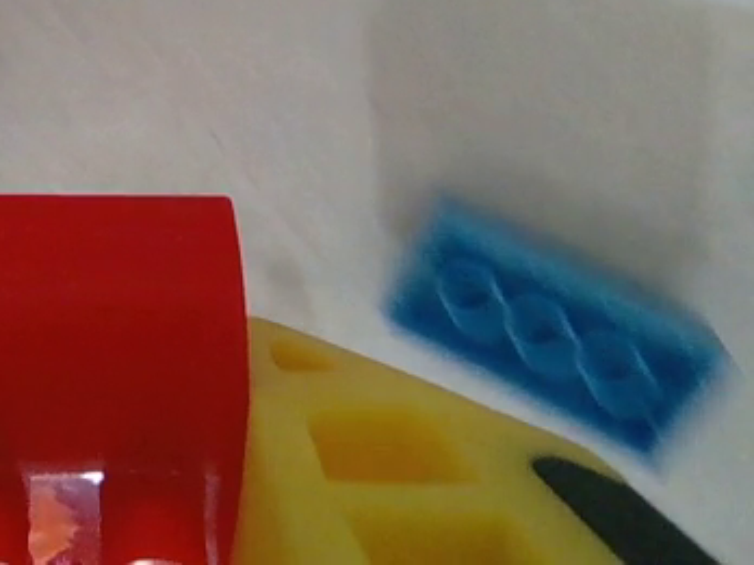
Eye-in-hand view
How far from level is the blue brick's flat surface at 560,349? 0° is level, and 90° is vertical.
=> 2 deg.
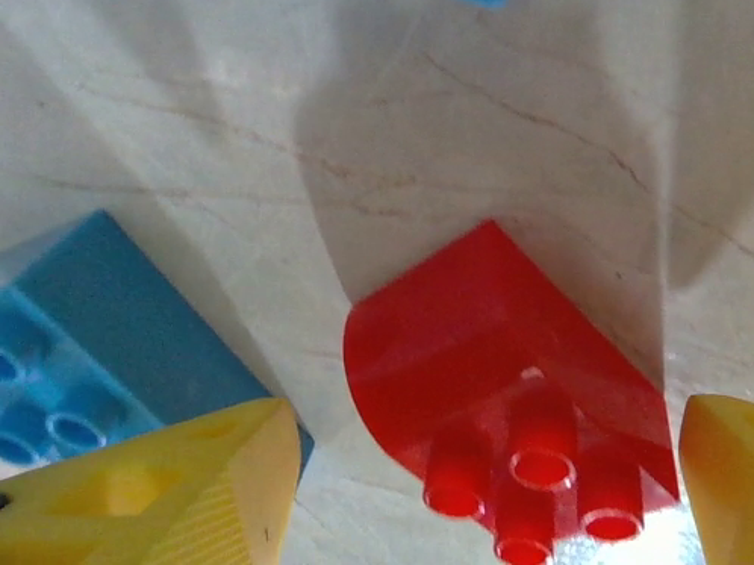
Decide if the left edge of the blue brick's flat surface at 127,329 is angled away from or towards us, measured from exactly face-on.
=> Towards.
